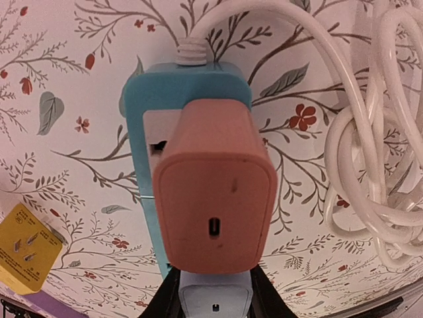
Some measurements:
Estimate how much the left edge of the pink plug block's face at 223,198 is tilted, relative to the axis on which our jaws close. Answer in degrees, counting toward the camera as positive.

-3

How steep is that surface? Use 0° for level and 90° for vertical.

3°.

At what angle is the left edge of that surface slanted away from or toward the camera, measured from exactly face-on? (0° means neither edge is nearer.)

0°.

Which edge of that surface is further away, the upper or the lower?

Lower.

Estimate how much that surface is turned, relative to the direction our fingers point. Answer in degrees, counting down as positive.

2

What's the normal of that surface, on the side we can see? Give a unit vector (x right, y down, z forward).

x=-0.04, y=0.45, z=-0.89

